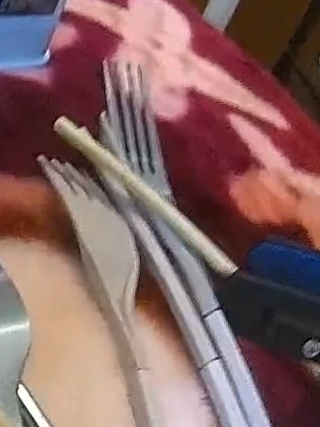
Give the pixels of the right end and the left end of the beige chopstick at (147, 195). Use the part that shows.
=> (233, 275) and (55, 121)
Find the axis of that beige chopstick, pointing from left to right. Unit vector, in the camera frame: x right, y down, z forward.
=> [0.77, 0.62, -0.16]
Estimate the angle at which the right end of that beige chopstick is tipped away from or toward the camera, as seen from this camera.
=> 12 deg toward the camera
